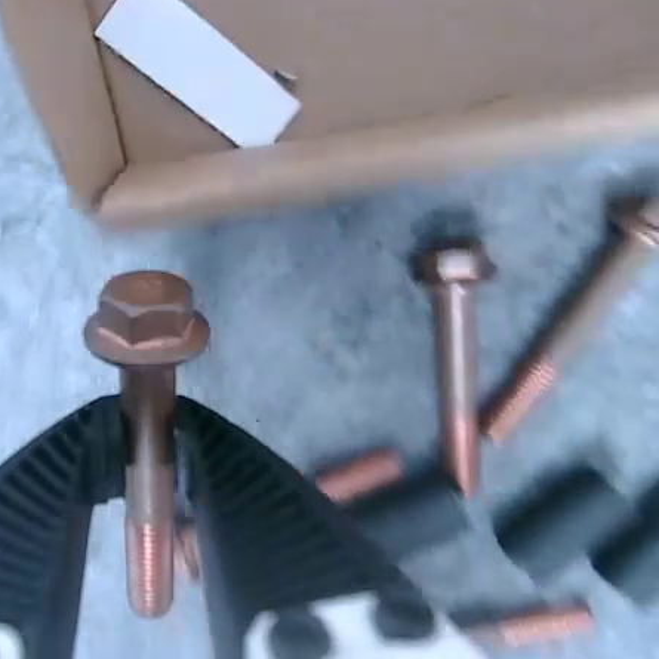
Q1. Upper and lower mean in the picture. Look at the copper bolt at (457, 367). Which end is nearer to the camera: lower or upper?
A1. Upper

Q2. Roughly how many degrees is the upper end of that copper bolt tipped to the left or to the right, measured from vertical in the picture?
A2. Left by 3 deg

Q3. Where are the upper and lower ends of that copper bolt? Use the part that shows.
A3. (451, 243) and (463, 495)

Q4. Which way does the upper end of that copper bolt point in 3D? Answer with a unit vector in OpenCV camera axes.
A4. x=-0.11, y=-0.90, z=-0.43

